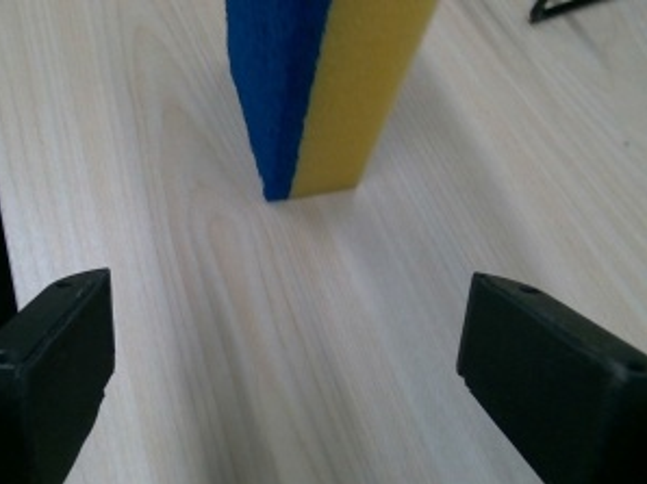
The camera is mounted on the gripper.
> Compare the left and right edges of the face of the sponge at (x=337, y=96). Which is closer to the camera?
left
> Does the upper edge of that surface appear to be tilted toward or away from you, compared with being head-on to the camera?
toward
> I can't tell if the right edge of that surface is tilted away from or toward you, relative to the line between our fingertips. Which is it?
away
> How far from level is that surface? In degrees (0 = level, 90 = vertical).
85 degrees
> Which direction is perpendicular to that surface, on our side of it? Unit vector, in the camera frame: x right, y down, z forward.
[0.26, 0.87, -0.43]
